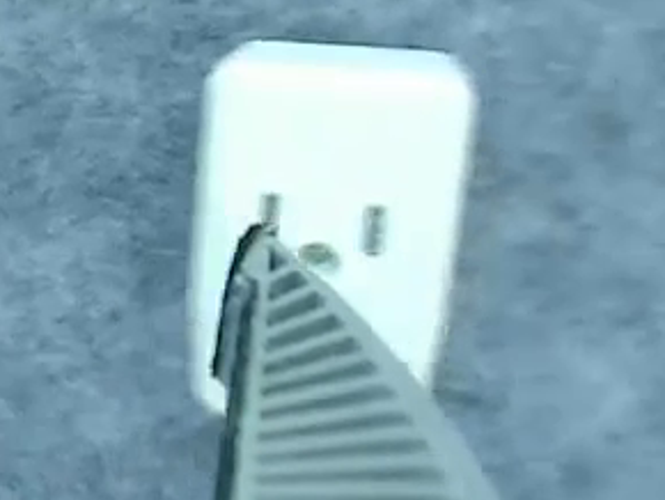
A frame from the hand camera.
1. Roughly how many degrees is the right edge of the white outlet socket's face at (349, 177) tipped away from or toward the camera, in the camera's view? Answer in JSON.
{"direction": "toward", "degrees": 3}
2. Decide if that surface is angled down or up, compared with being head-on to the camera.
down
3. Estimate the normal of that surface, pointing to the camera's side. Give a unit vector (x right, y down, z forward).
[-0.07, 0.30, -0.95]
